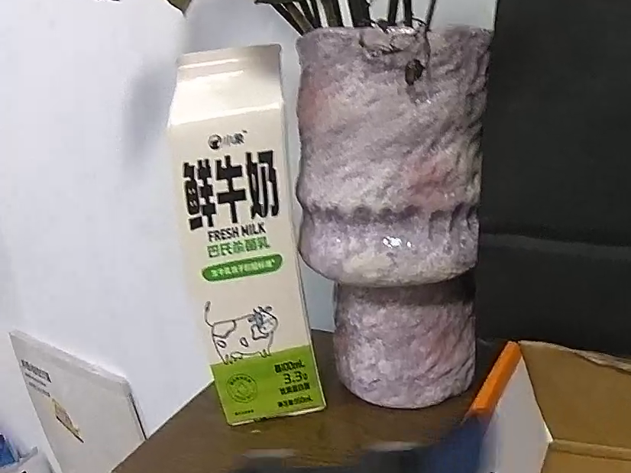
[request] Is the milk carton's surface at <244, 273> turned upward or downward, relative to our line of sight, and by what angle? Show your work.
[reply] Normal (right, down, forward): (0.07, 0.26, -0.96)
Result: down by 19°
